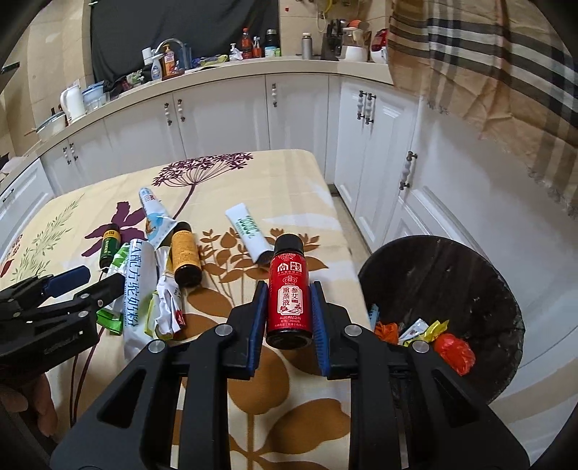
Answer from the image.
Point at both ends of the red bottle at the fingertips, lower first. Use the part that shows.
x=289, y=349 and x=289, y=233
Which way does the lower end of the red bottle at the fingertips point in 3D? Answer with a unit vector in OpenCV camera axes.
(0.00, 0.70, -0.72)
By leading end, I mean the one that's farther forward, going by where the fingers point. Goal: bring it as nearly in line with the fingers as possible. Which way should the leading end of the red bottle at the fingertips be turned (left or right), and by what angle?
0 degrees.
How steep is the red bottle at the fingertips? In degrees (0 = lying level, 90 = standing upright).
0 degrees.
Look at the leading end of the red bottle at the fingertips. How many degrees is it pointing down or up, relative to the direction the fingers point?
29 degrees up.
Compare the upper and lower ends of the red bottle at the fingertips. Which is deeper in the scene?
Upper.
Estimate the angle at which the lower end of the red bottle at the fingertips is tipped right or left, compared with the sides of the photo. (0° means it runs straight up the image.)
0 degrees.
